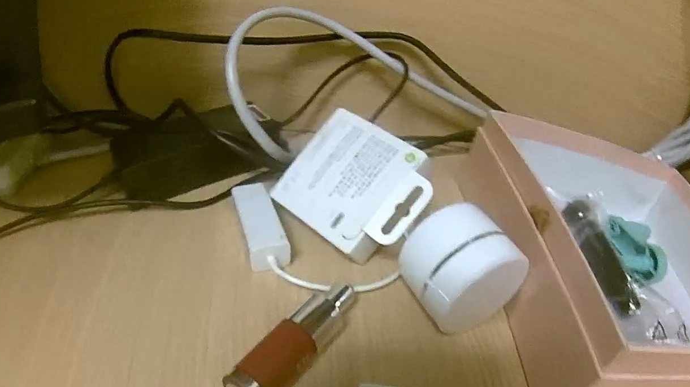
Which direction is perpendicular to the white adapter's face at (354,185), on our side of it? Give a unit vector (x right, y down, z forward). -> [-0.42, -0.36, -0.83]
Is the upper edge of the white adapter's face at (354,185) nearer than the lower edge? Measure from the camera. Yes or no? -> No
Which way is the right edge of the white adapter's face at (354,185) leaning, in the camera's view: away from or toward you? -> Toward
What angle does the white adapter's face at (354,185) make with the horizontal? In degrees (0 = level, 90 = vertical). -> 43°
